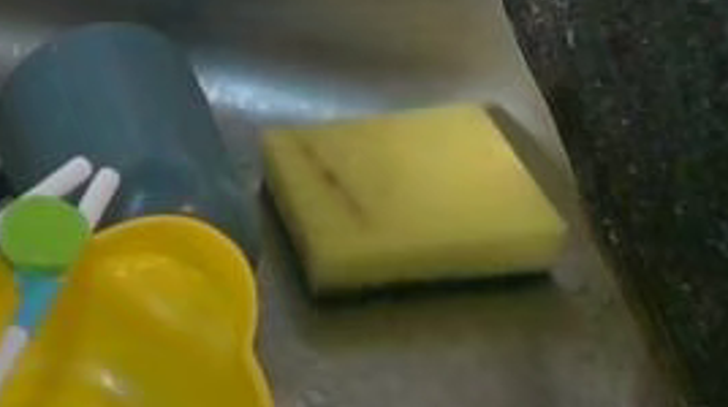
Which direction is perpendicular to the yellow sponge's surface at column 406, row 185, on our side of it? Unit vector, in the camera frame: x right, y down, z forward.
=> [0.14, -0.66, -0.74]
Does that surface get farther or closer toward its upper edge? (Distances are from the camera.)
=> farther
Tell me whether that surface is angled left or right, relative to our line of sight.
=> right
